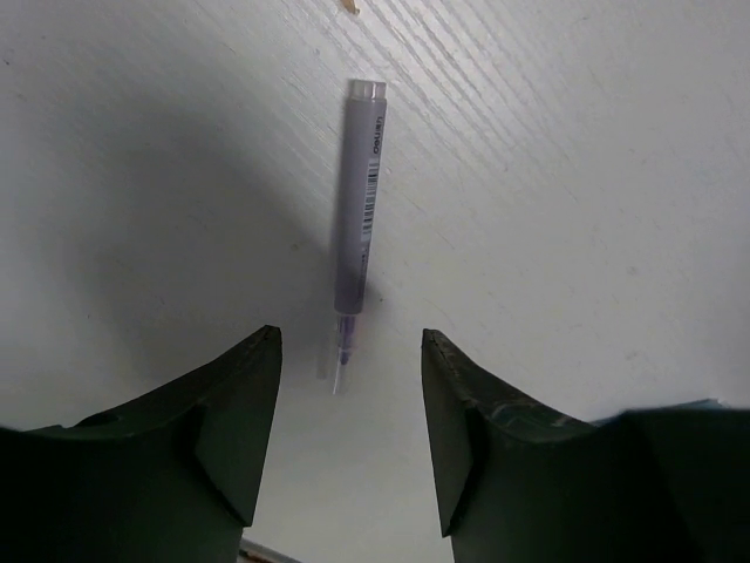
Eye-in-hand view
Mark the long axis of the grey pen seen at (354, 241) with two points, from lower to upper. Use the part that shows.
(340, 394) and (368, 81)
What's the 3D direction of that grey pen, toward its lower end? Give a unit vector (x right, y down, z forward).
(-0.10, 0.88, 0.47)
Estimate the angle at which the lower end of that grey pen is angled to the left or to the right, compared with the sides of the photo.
5 degrees to the left
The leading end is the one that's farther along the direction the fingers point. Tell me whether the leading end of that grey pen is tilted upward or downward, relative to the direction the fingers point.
upward
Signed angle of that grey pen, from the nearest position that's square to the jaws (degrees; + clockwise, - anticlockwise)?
6
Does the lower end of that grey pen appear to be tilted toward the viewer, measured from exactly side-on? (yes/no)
no
